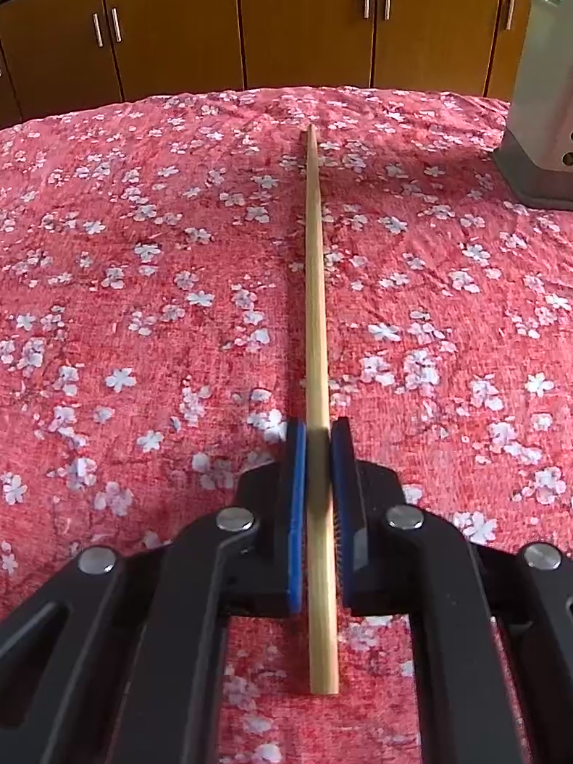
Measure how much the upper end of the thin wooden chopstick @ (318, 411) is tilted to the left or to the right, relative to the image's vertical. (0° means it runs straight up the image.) 1° left
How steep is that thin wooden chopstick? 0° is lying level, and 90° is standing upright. 0°
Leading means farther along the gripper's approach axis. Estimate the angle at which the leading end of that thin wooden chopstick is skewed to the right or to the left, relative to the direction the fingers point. 1° left
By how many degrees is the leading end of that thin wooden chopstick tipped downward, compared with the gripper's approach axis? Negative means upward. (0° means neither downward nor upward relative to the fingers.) -37
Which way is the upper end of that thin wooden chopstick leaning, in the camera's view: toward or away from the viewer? away
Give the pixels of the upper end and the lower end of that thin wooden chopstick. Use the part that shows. (311, 124) and (324, 694)
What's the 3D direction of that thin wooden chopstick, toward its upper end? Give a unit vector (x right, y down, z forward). x=0.02, y=-0.86, z=0.51
